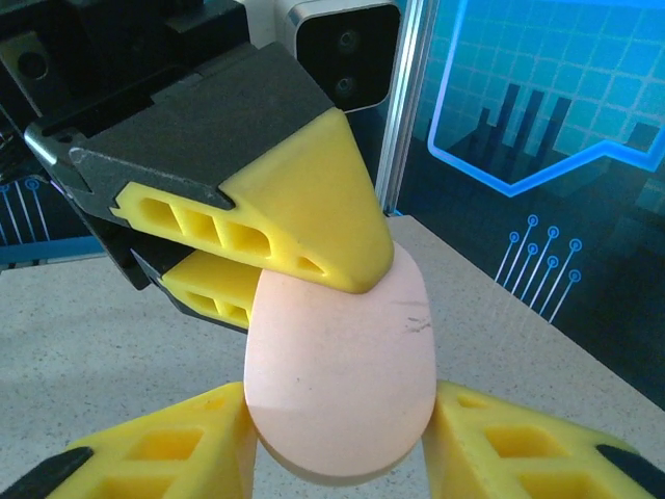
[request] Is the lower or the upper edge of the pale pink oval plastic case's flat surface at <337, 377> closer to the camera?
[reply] the lower edge
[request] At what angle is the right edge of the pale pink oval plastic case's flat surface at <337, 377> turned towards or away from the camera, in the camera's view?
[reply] away from the camera by 3°
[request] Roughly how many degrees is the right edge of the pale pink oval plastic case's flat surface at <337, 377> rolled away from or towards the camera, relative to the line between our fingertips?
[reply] away from the camera by 3°
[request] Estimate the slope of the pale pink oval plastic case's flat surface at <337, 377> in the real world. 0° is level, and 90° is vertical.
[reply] 29°
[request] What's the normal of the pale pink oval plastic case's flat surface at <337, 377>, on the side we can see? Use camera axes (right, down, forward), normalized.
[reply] (0.03, -0.50, -0.86)
